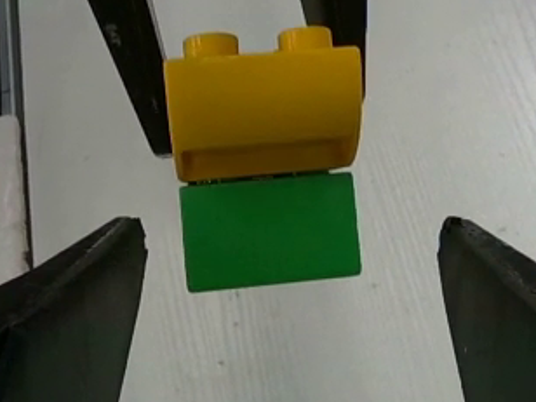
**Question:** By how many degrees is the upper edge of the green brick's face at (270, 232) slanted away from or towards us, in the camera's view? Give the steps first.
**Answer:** Normal (right, down, forward): x=0.07, y=0.16, z=-0.98
Result: towards by 12 degrees

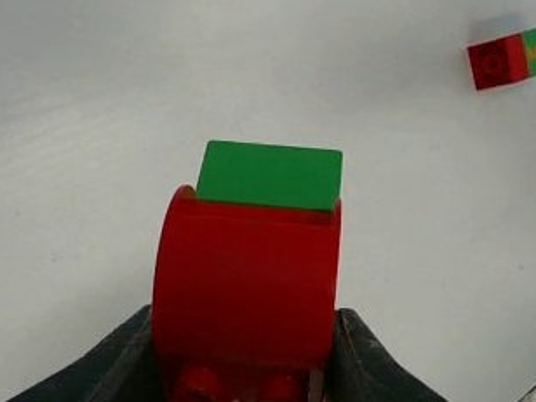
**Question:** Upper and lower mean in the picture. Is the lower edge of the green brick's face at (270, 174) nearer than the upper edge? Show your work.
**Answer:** Normal (right, down, forward): x=-0.01, y=-0.70, z=-0.71
Result: yep

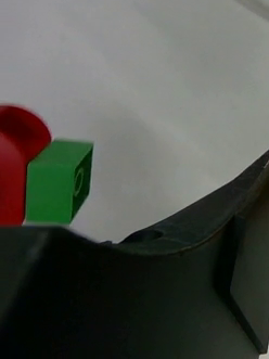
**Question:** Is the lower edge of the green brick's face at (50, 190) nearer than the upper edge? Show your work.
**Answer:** Normal (right, down, forward): x=-0.10, y=0.44, z=-0.89
Result: nope

